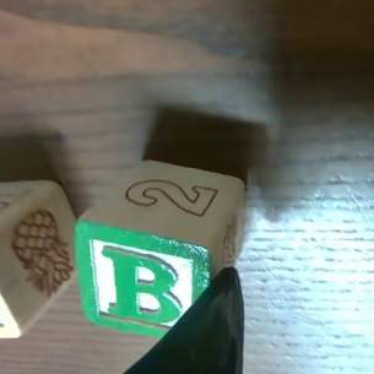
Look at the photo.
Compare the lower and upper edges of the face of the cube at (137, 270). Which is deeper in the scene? Lower.
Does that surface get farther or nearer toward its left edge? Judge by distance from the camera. Farther.
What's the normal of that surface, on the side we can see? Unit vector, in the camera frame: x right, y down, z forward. (-0.38, 0.39, -0.84)
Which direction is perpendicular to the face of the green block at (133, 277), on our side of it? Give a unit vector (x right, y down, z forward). (-0.38, 0.39, -0.84)
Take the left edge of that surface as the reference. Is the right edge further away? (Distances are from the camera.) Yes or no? No.
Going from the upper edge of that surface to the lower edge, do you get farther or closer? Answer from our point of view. Farther.
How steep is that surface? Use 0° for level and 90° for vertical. 5 degrees.
